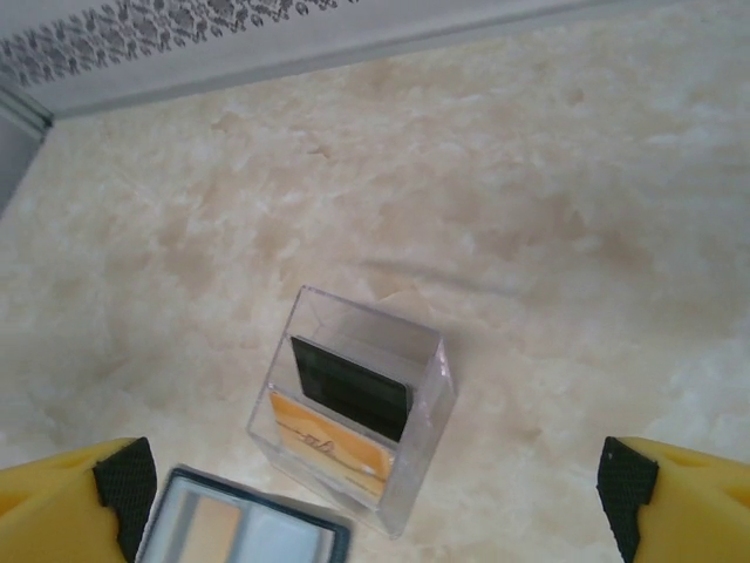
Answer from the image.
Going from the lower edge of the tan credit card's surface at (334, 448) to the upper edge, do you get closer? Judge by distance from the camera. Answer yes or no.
yes
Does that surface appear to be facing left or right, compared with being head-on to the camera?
left
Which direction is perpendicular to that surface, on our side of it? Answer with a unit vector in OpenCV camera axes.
[-0.55, 0.44, -0.71]
